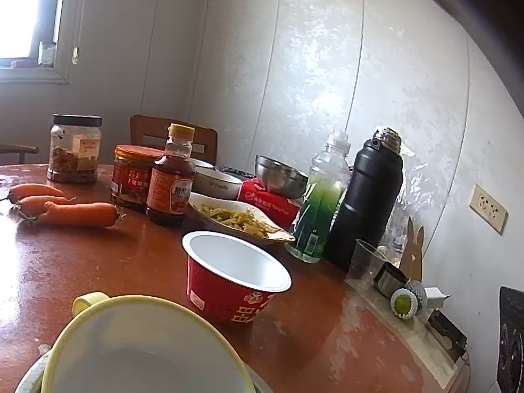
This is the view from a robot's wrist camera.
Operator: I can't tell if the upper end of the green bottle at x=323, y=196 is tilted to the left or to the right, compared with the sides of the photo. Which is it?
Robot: Right.
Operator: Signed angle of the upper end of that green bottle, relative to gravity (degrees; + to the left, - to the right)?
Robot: 2
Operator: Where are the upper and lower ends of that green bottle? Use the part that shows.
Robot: x=340, y=131 and x=299, y=259
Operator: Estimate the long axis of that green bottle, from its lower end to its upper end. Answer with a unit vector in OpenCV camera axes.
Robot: (0.33, -0.94, -0.06)
